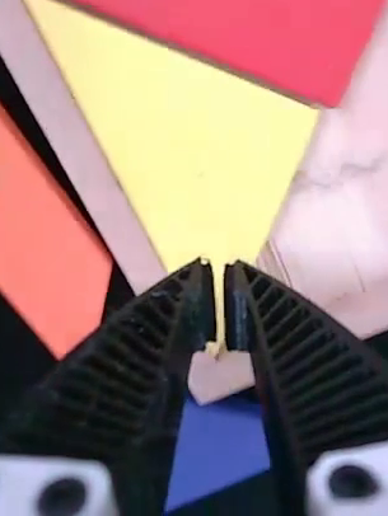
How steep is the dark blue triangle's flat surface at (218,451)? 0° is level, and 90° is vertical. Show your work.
Normal (right, down, forward): x=0.04, y=0.40, z=-0.92
Up: x=-0.04, y=0.38, z=-0.92
Result: 5 degrees

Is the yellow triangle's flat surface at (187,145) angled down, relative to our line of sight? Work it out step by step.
Normal (right, down, forward): x=-0.03, y=0.40, z=-0.92
Result: Yes

